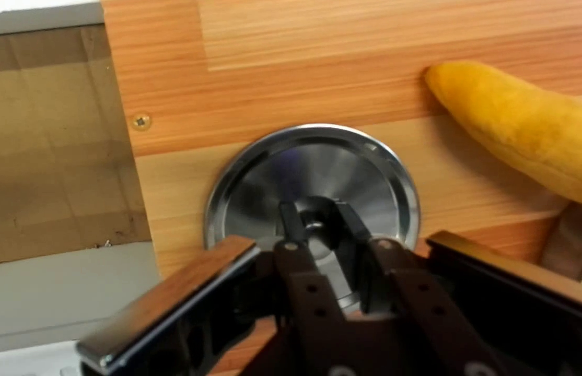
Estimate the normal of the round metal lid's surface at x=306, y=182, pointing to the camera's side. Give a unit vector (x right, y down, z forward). (0.17, 0.33, -0.93)
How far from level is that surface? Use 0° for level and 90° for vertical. 1 deg
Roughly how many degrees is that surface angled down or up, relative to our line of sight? 19 deg down
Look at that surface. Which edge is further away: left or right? right
